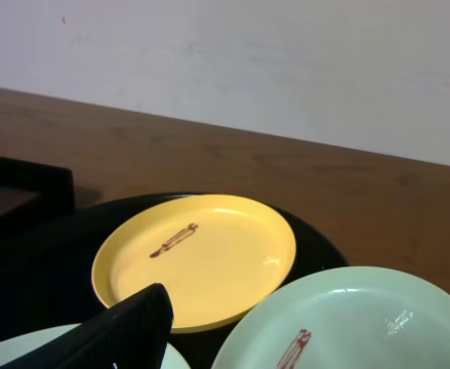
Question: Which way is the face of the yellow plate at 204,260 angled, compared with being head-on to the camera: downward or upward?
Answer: Up.

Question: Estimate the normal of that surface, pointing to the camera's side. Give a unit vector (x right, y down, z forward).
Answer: x=-0.04, y=-0.85, z=-0.53

